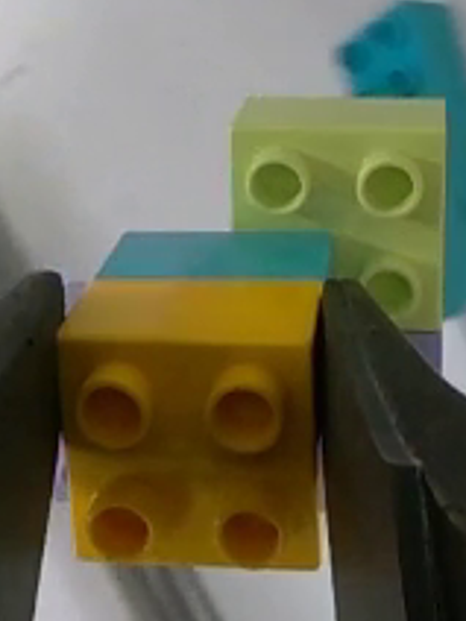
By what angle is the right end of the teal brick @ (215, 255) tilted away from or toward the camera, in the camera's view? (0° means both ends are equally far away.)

toward the camera by 7 degrees

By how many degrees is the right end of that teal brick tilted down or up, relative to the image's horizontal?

0 degrees

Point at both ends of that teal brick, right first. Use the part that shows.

(332, 256) and (98, 254)

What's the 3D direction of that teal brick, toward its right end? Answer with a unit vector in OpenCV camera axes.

[0.99, 0.01, -0.11]

